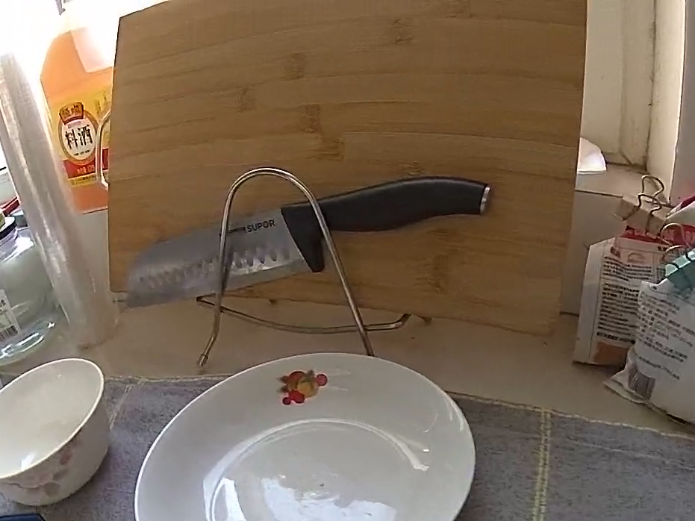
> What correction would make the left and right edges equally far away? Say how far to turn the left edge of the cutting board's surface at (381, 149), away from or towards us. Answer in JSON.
{"turn": "towards", "degrees": 21}
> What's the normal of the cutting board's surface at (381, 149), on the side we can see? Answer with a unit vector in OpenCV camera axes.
[-0.41, 0.05, -0.91]
